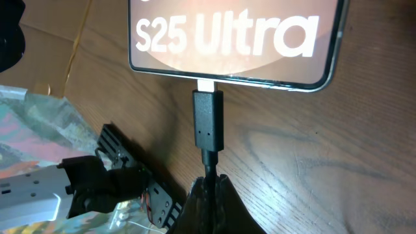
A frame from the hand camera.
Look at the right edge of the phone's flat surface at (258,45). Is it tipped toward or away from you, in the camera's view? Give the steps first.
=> Normal (right, down, forward): [-0.43, 0.20, -0.88]
Result: Toward me.
